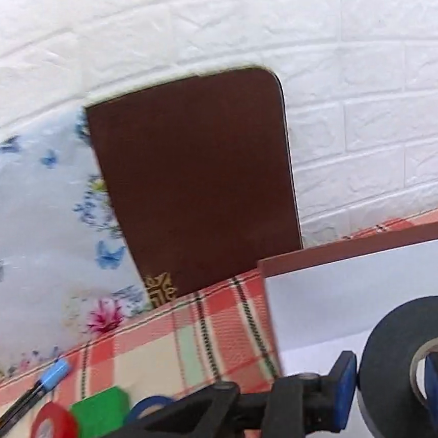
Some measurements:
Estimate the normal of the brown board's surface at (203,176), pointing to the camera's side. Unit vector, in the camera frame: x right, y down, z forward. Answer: x=0.20, y=0.33, z=-0.92
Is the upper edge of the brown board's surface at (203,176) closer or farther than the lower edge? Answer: Closer
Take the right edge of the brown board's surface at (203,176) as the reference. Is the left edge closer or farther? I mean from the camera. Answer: Closer
